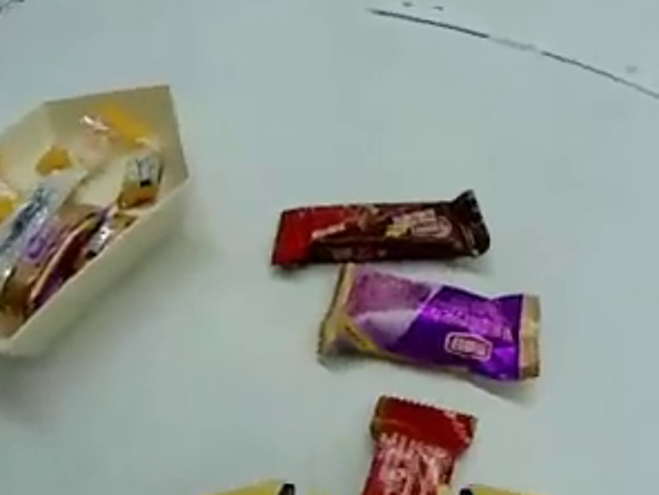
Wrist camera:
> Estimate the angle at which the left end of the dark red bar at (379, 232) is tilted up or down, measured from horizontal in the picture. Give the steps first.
Ends: left (271, 236); right (488, 229)
Result: 2° down.
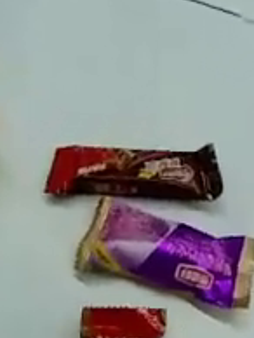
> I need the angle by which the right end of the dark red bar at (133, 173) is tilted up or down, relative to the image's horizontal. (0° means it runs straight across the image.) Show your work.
Ends: right (222, 179); left (44, 168)
Result: 4° down.
